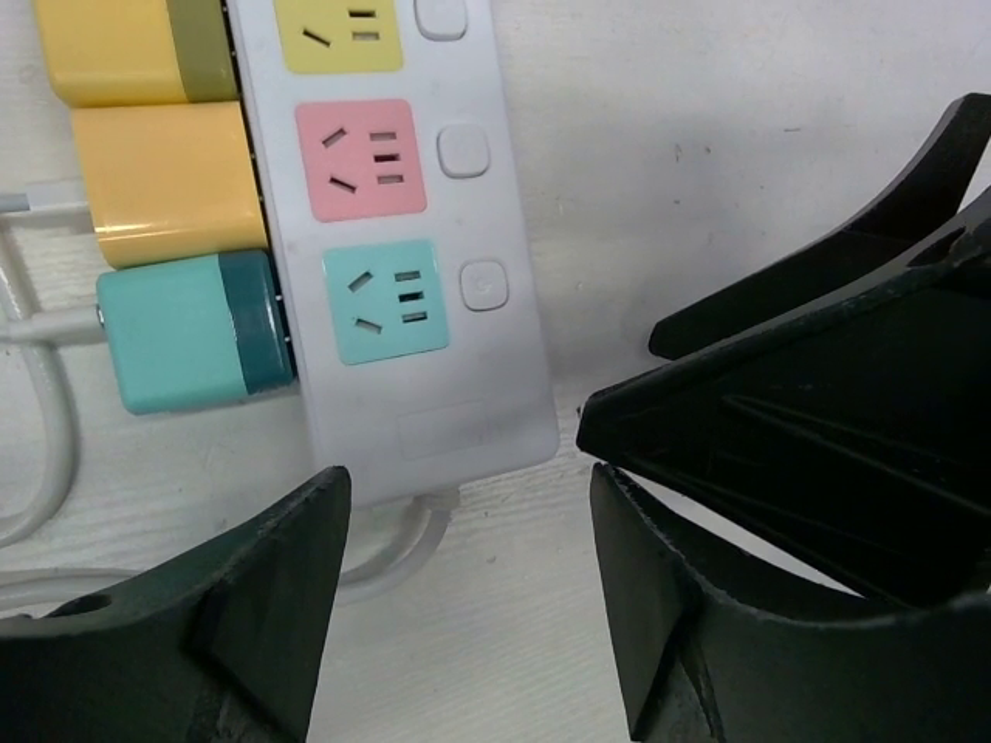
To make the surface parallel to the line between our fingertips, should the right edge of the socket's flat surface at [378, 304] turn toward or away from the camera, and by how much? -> turn it 20° toward the camera
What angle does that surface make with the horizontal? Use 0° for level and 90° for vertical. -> 1°
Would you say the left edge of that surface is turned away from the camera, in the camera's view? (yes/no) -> no
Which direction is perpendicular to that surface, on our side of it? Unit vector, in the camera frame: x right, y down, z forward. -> x=0.33, y=0.03, z=-0.94
